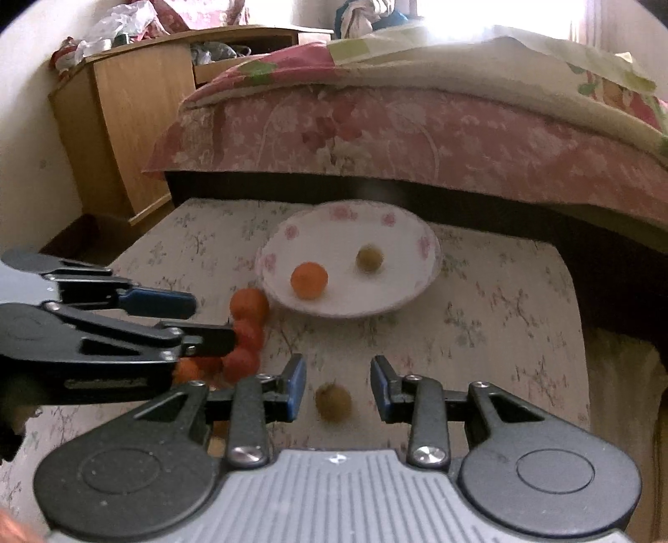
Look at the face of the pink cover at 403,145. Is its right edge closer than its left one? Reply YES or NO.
YES

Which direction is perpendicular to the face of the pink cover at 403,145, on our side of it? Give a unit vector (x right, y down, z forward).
[-0.40, 0.32, -0.86]

